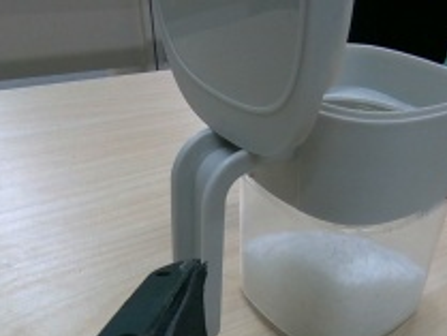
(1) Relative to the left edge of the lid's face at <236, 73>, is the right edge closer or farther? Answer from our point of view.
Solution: closer
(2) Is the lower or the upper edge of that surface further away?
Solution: the lower edge
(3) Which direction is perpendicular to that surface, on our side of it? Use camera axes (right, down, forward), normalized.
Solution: (-0.82, 0.28, -0.49)
